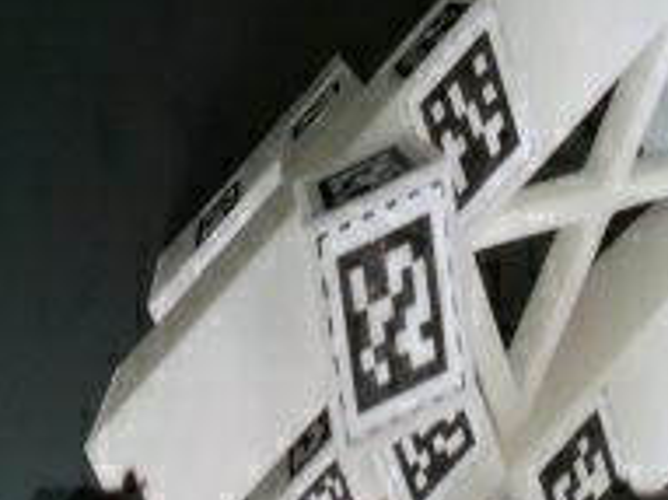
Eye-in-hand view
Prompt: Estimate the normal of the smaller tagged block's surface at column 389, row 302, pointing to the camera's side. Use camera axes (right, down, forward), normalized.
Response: [0.08, 0.22, -0.97]

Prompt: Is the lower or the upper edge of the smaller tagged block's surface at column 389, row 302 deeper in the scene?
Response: Lower

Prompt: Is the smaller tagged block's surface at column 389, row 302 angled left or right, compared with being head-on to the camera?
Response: Right

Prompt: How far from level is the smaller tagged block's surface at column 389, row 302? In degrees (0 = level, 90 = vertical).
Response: 2 degrees

